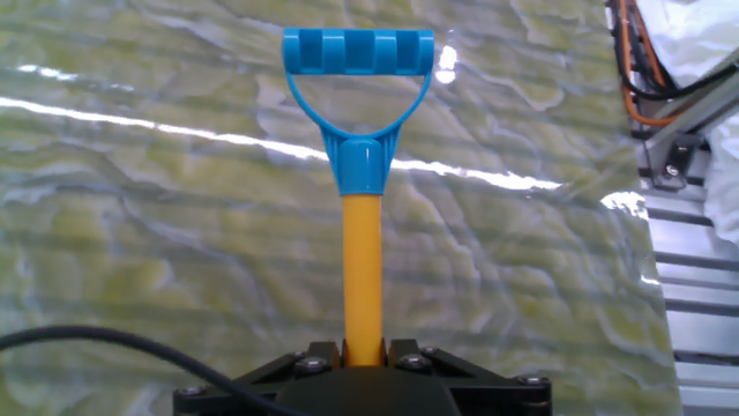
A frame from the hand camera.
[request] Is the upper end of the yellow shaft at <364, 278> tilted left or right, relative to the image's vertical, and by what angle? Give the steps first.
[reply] Ends: upper <360, 194>; lower <367, 365>
Result: 2 deg left.
